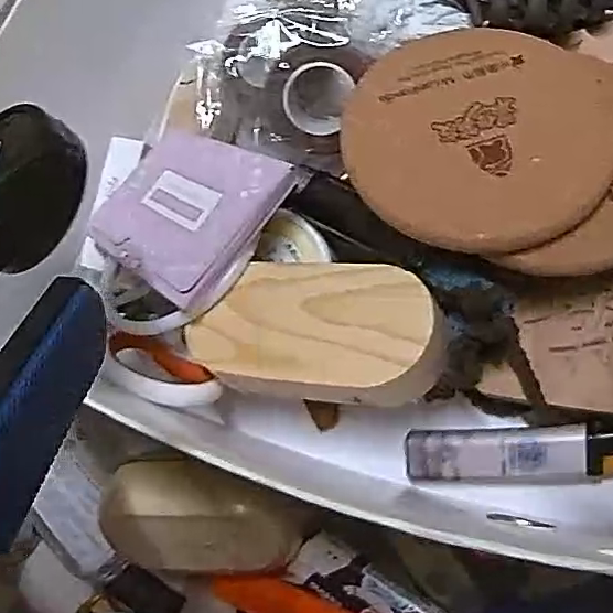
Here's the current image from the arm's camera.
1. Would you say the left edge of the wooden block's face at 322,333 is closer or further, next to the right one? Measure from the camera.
Further.
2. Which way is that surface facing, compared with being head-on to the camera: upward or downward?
Up.
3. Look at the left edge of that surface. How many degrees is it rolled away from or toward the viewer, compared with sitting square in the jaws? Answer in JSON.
{"direction": "away", "degrees": 20}
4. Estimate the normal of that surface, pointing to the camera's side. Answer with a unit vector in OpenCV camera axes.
[-0.42, -0.34, -0.84]
